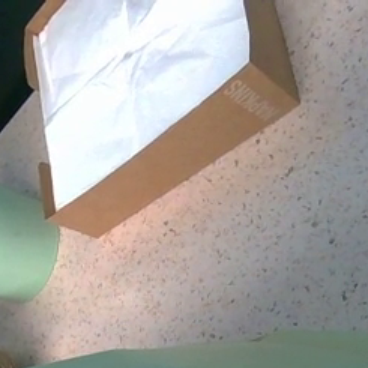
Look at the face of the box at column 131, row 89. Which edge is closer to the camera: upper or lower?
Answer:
lower
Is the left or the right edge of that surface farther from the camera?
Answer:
left
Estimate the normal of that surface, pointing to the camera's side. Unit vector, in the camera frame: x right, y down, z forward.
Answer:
x=-0.62, y=-0.35, z=-0.71
